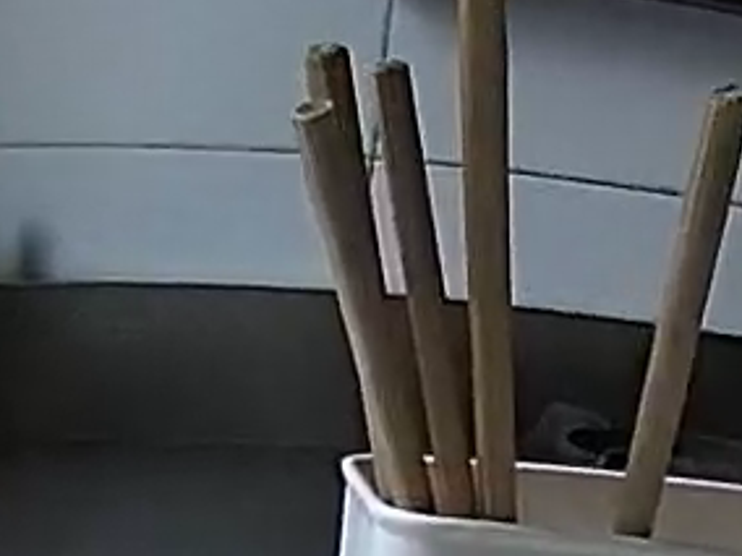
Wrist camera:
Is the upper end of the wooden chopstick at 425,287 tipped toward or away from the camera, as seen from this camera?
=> toward
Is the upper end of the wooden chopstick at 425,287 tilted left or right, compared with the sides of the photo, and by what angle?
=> 10 degrees left
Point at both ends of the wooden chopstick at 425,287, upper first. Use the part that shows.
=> 385,61 and 463,516
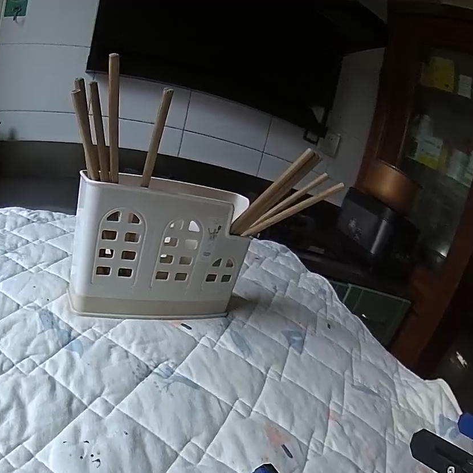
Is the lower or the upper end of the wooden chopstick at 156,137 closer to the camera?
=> upper
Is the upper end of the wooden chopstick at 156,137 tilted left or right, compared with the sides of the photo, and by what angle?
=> 15 degrees right
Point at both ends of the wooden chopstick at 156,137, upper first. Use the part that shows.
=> 169,88 and 143,187
